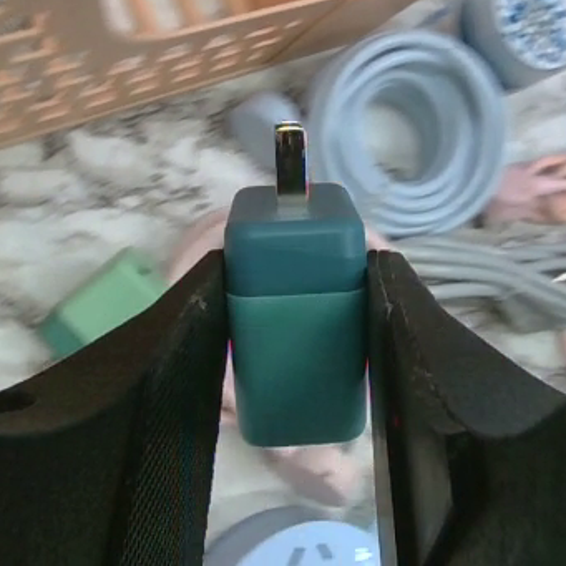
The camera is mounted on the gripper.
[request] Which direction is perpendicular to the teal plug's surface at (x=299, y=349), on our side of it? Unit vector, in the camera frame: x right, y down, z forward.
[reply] x=0.03, y=0.37, z=-0.93
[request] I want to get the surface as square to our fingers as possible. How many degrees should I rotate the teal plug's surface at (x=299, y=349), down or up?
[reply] Turn it down by 37 degrees
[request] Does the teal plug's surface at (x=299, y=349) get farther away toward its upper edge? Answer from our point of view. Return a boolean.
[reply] False
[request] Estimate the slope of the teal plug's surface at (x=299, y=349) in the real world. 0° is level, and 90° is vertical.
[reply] 36 degrees
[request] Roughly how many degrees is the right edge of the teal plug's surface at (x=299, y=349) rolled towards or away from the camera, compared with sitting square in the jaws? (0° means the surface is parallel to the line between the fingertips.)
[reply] Away by 5 degrees
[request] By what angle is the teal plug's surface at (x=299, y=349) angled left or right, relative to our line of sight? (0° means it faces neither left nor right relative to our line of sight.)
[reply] Right by 4 degrees
